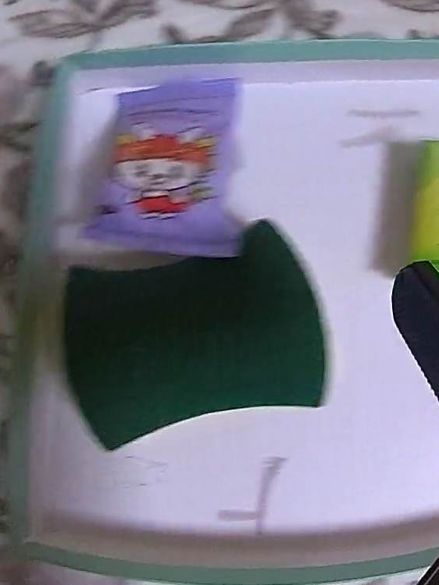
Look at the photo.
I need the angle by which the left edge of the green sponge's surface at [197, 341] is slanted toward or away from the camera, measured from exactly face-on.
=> 7° away
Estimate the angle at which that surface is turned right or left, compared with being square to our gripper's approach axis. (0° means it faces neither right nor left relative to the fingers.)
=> 11° left
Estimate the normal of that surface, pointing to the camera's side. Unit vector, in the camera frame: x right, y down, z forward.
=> x=-0.08, y=-0.14, z=-0.99
